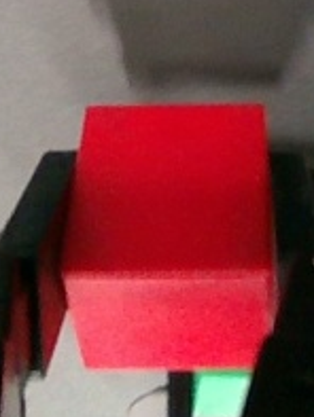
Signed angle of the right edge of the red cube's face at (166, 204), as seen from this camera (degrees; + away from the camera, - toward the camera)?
-2
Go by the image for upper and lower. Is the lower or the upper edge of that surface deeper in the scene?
The upper edge.
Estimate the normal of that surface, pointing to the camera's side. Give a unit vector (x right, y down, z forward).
[-0.03, -0.49, -0.87]
